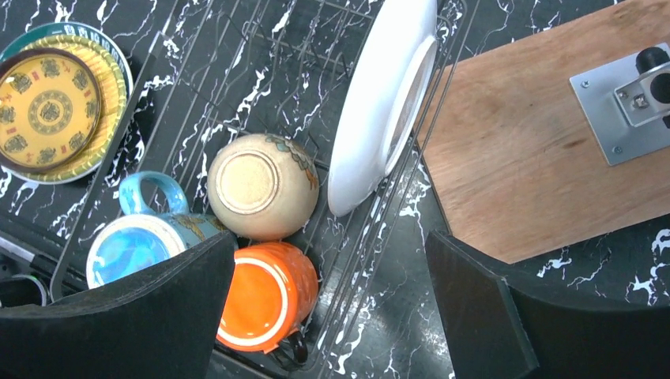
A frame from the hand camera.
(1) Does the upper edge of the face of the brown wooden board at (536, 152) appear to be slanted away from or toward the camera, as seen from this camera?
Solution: Away.
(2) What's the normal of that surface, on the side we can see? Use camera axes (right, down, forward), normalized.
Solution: x=-0.12, y=-0.10, z=-0.99
